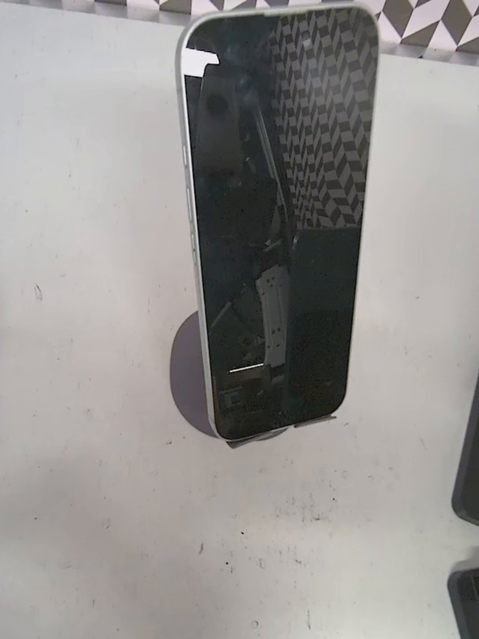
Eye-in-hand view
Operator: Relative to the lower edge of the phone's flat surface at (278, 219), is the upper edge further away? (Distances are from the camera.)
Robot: no
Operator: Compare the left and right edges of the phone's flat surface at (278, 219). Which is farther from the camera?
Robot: the right edge
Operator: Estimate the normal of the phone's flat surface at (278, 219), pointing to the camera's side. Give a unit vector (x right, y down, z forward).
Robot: [0.33, 0.29, -0.90]
